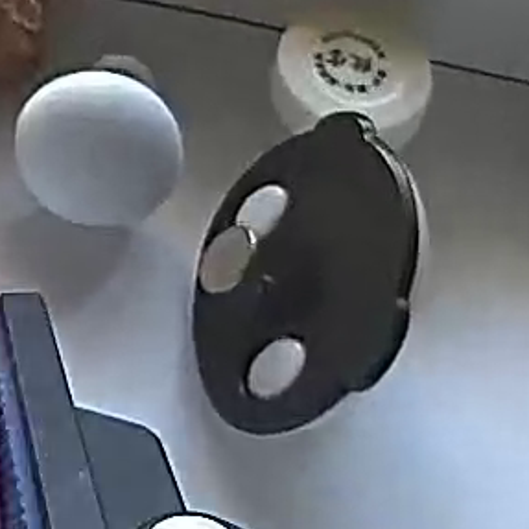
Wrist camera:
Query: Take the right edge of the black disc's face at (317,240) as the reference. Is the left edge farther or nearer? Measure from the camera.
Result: Farther
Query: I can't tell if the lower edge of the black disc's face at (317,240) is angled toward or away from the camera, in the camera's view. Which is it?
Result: Toward
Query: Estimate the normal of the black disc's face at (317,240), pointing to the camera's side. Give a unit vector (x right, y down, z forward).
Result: (-0.60, -0.14, -0.79)
